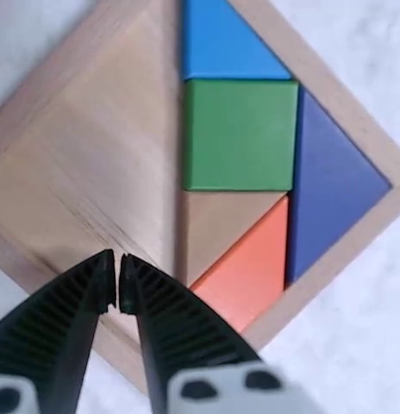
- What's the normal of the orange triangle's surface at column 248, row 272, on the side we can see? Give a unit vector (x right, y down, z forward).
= [0.25, 0.14, -0.96]
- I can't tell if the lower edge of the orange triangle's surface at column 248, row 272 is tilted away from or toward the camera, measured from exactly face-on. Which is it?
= away
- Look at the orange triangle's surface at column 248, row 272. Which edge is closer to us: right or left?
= left
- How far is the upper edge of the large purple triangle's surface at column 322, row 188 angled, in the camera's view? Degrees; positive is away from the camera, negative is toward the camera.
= -6
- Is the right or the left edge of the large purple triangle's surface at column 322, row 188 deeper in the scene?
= right
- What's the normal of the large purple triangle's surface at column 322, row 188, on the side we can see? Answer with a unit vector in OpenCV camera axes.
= [0.26, 0.12, -0.96]
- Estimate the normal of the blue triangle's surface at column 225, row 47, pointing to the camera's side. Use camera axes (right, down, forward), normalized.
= [0.24, 0.09, -0.97]
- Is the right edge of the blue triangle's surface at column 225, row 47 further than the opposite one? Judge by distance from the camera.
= yes
